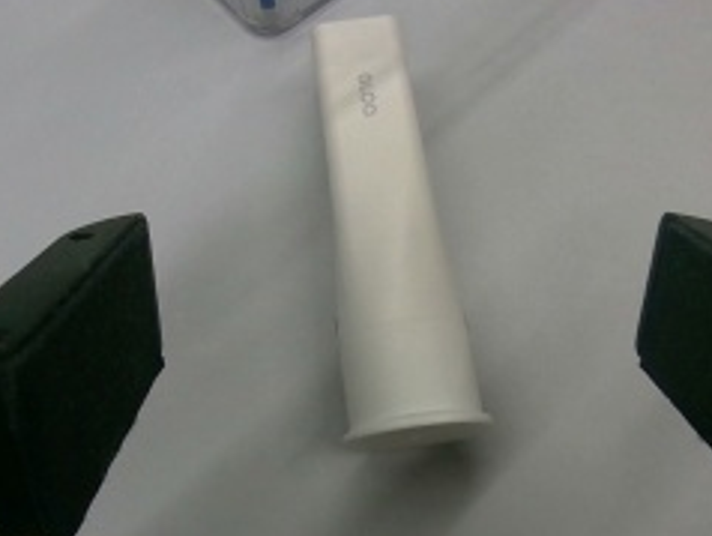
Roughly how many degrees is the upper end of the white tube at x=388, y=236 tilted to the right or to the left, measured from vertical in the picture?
to the left by 9 deg

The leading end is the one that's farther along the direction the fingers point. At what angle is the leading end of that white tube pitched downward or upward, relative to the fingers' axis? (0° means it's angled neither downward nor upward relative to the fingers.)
upward by 49 deg

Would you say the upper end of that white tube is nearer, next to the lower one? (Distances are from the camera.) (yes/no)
no

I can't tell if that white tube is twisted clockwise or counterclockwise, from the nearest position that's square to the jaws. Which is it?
counterclockwise

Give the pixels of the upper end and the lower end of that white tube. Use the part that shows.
x=355, y=19 and x=420, y=445

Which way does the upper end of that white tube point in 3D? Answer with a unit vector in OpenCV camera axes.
x=-0.12, y=-0.90, z=0.41

